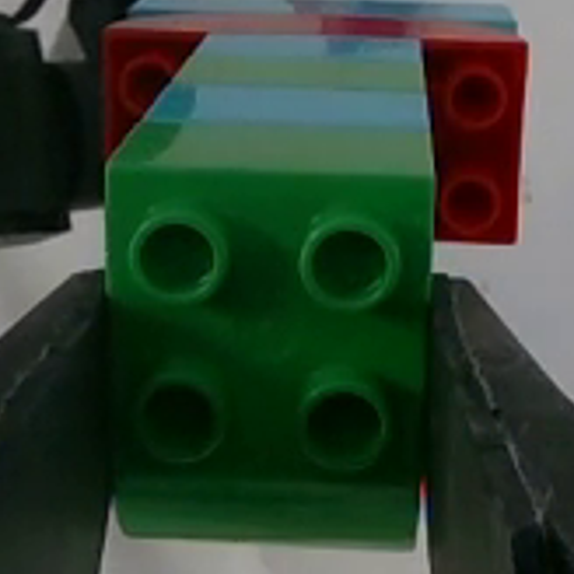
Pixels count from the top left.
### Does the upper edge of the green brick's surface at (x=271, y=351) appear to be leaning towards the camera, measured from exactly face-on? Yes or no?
Yes.

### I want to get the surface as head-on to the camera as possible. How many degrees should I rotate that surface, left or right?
Turn it right by 4°.

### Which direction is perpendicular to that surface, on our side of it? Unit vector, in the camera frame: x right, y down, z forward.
(-0.06, 0.26, -0.96)

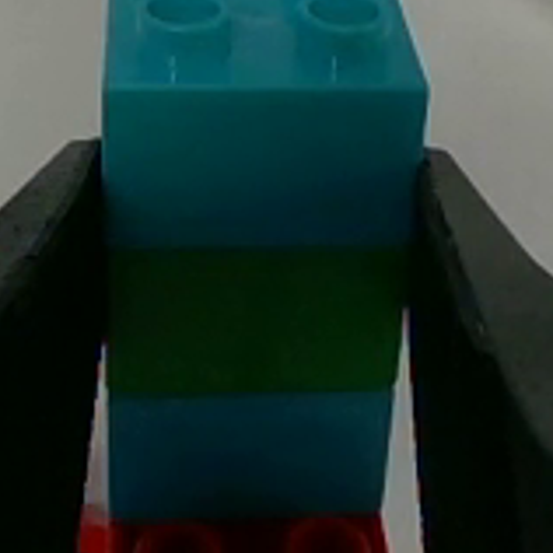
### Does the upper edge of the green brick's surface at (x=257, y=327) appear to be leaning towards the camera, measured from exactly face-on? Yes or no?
Yes.

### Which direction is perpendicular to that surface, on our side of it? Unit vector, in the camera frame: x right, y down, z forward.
(0.06, 0.58, -0.81)

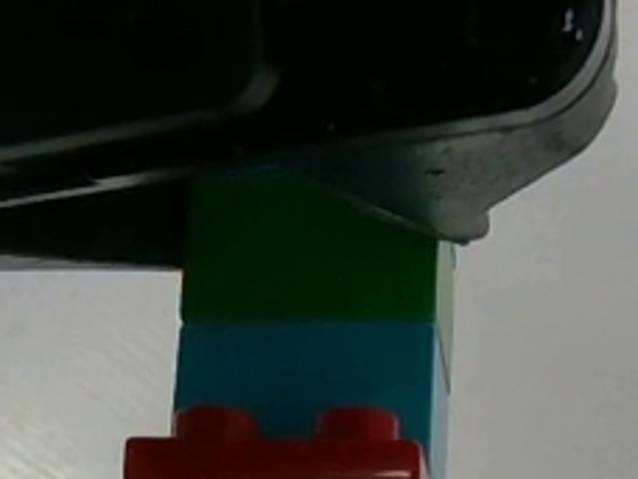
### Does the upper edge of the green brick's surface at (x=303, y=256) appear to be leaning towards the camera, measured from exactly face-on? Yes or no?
No.

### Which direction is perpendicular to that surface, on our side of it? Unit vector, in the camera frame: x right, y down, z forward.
(-0.17, -0.45, -0.88)

